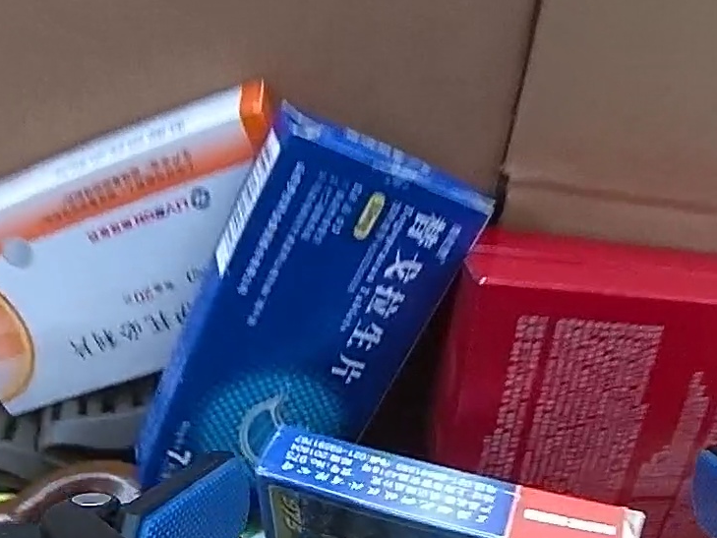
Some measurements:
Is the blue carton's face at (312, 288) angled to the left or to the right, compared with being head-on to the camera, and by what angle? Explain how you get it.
Normal (right, down, forward): [0.23, 0.47, -0.85]
Result: To the right by 12 degrees.
